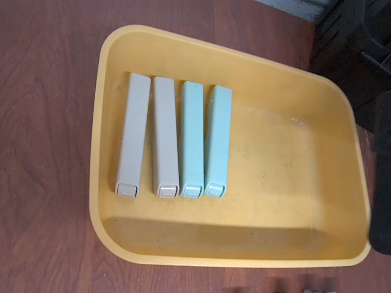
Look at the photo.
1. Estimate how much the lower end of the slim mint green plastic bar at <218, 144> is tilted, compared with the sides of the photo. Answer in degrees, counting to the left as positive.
3
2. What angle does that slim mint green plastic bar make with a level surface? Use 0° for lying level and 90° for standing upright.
1°
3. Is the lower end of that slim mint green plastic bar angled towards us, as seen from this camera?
yes
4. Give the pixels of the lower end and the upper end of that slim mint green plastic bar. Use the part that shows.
<215, 197> and <221, 85>
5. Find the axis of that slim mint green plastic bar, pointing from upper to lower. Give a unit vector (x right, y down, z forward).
(-0.07, 0.87, -0.49)
